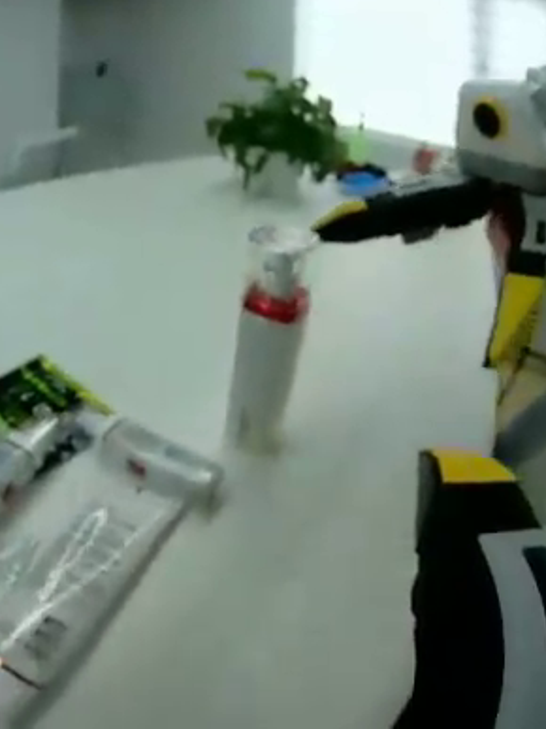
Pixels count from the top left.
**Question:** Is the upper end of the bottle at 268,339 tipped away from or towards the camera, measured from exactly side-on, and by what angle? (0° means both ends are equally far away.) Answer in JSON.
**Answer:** {"direction": "towards", "degrees": 32}

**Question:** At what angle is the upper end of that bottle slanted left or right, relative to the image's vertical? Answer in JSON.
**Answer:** {"direction": "right", "degrees": 10}

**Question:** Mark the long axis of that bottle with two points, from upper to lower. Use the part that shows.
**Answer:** 285,226 and 246,450

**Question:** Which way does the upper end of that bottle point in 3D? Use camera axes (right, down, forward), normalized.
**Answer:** (0.15, -0.83, -0.54)

